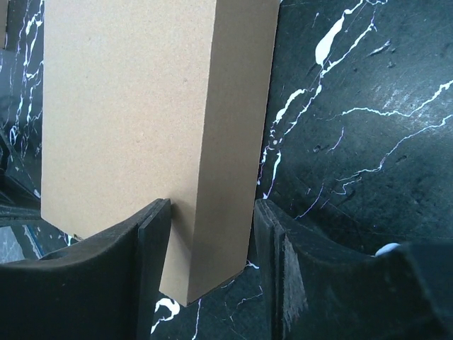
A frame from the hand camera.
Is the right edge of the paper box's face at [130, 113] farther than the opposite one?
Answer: Nope.
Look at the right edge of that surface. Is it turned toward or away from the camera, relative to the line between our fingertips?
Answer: Toward.
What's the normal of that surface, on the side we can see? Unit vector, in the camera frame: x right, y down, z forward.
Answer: [-0.56, 0.04, -0.82]
